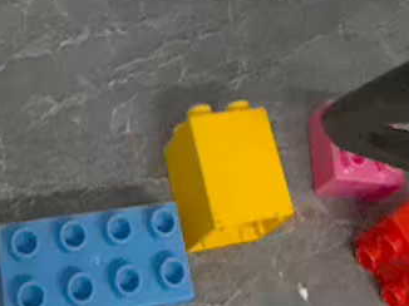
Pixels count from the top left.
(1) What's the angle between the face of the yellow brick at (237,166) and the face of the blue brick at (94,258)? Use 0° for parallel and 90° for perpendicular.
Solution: 1°.
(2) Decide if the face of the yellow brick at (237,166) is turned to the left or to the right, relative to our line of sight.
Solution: To the right.
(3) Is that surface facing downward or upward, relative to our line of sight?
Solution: Upward.
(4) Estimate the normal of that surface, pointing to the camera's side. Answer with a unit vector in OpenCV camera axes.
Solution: x=0.34, y=-0.35, z=-0.87
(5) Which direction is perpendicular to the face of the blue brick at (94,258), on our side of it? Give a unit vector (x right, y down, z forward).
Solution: x=0.35, y=-0.35, z=-0.87
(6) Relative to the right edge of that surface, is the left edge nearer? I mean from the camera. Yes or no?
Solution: Yes.
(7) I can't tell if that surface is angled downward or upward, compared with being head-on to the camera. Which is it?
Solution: Upward.
